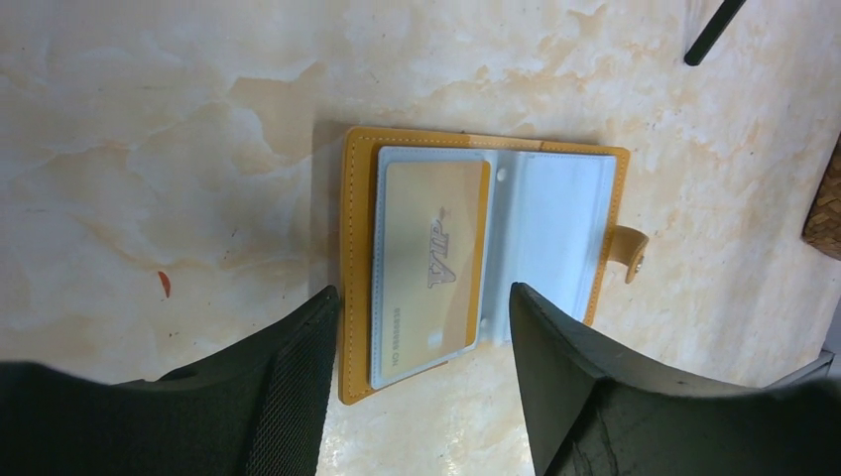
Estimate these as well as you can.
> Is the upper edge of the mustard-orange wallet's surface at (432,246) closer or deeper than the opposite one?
closer
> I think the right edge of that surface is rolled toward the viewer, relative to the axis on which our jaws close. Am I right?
no
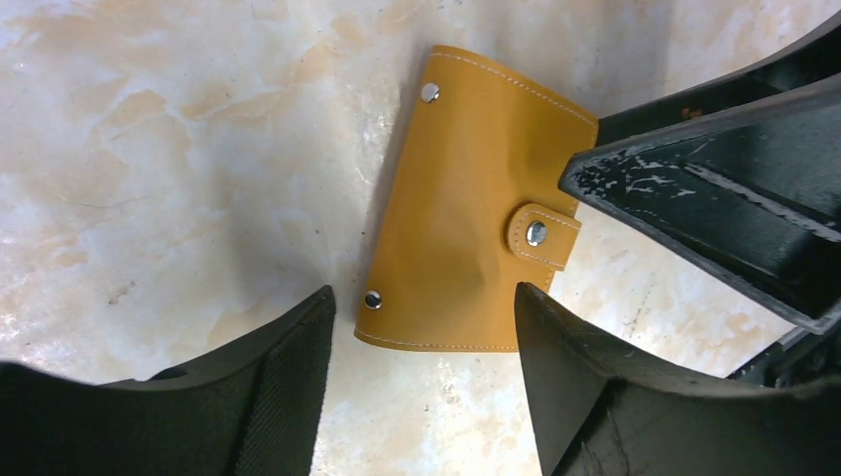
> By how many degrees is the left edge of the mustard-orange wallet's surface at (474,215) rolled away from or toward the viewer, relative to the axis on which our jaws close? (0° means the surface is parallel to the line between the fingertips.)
23° toward the viewer
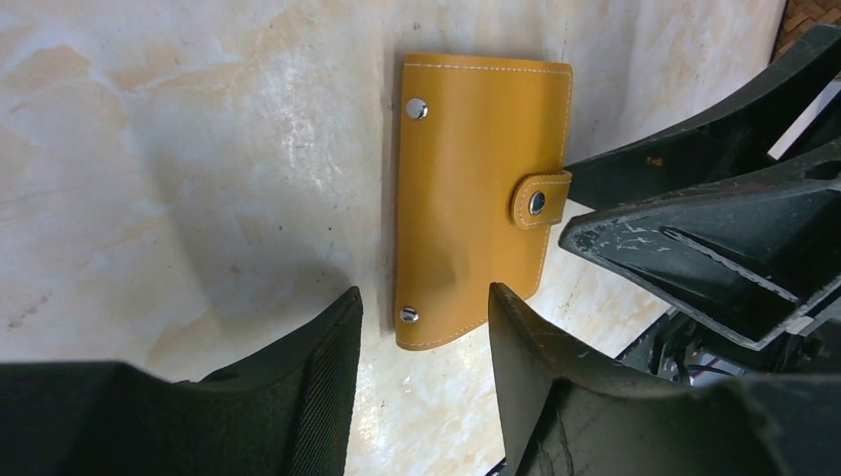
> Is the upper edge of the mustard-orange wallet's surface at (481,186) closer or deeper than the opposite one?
closer
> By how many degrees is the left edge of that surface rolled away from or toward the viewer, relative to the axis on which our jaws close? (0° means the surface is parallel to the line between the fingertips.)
37° toward the viewer
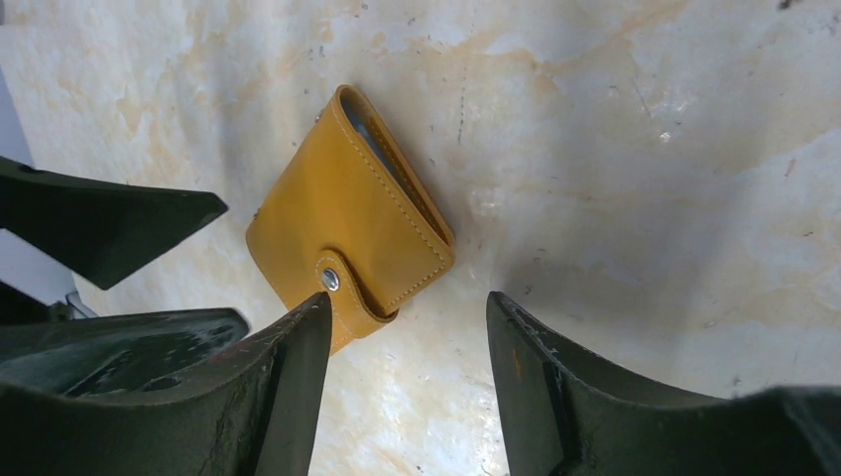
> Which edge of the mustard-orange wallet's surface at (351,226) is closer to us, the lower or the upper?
the upper edge
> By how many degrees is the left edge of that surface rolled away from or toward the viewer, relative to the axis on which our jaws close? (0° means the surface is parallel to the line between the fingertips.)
37° away from the viewer
